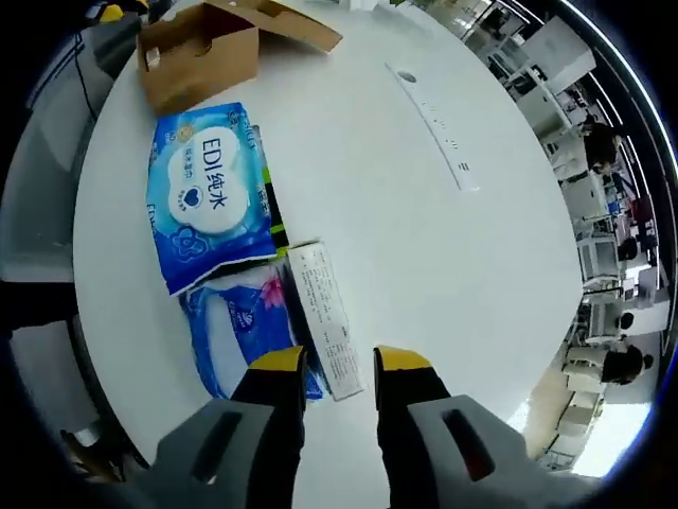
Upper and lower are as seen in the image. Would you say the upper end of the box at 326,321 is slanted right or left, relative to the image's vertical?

left

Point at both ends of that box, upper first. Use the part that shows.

305,244 and 350,397

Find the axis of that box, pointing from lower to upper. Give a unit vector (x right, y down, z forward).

x=-0.27, y=-0.96, z=0.11

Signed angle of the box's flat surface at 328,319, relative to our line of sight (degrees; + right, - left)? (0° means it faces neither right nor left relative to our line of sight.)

10

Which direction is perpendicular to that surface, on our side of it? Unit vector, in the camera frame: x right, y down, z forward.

x=0.22, y=-0.17, z=-0.96

